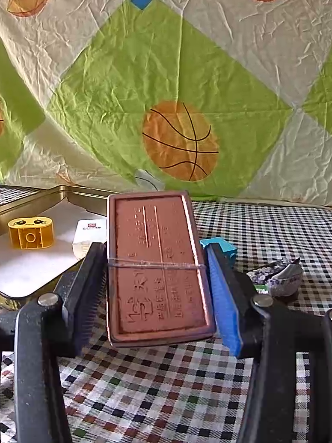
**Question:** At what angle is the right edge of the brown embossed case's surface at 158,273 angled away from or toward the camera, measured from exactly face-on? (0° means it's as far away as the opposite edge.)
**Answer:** Away from the camera by 1°

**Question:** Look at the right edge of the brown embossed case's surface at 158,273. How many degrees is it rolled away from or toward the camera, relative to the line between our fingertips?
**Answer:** 0°

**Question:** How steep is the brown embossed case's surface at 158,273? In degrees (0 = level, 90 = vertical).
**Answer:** 36°

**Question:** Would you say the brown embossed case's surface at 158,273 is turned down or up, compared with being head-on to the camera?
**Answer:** Up

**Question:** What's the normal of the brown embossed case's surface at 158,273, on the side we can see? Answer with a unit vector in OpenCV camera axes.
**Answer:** [0.03, -0.53, -0.84]

